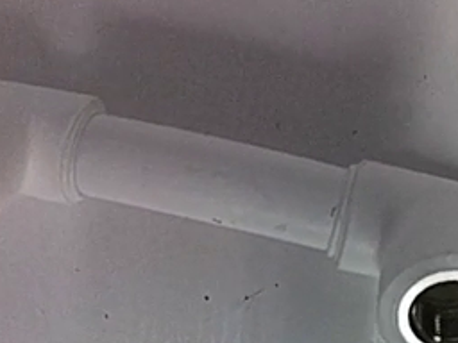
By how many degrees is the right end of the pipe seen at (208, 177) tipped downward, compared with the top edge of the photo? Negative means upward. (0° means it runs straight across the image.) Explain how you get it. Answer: Ends: right (338, 209); left (78, 149)
Result: 13
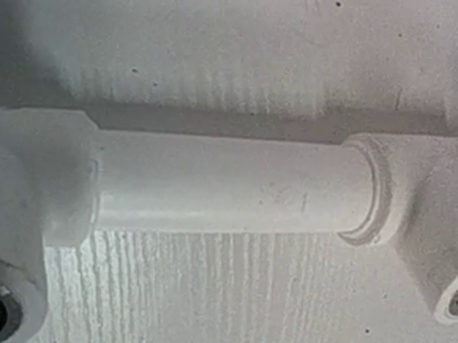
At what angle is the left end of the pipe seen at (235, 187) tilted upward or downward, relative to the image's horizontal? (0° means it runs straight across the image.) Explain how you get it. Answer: Ends: left (97, 178); right (373, 194)
Result: Upward by 3°.
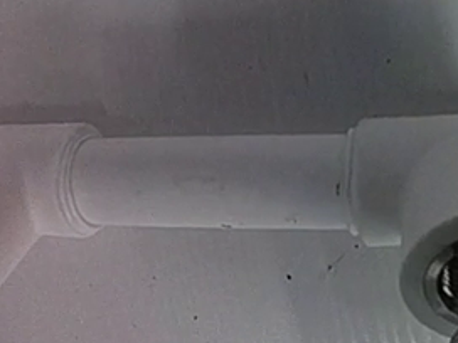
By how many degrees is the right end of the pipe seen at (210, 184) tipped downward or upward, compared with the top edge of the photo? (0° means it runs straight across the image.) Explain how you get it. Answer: Ends: right (349, 183); left (71, 184)
Result: 0°.
